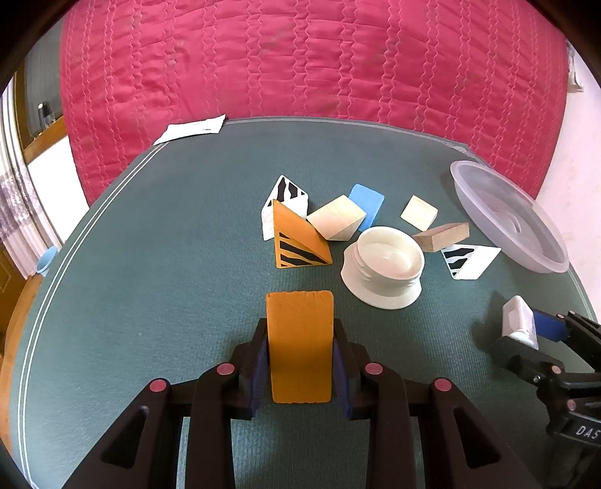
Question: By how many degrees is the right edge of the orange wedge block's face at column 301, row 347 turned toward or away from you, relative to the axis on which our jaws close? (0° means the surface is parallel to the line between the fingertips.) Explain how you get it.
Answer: Normal (right, down, forward): (0.00, -0.01, -1.00)
Line between the fingertips: (1.00, 0.01, 0.01)
Result: 0 degrees

